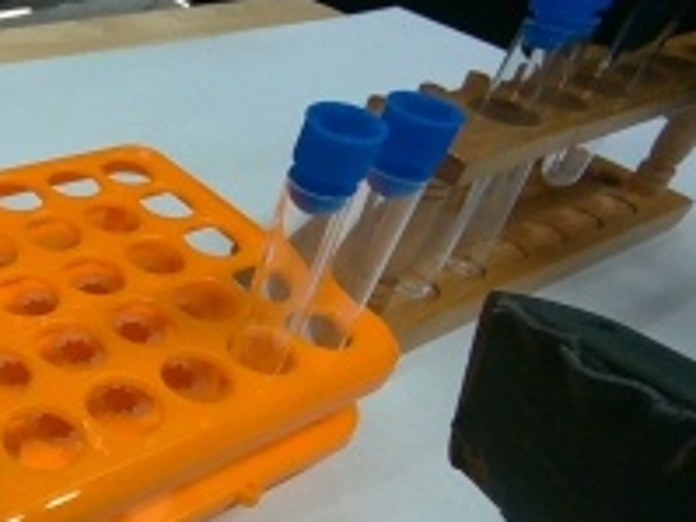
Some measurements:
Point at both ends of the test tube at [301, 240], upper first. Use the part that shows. [354, 105] and [250, 367]
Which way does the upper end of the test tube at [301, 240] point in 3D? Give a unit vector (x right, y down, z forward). [0.31, -0.72, -0.62]
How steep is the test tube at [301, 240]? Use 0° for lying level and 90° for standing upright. 83 degrees
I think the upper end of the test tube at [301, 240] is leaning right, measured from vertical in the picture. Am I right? yes
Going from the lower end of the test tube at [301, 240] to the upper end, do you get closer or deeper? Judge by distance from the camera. closer
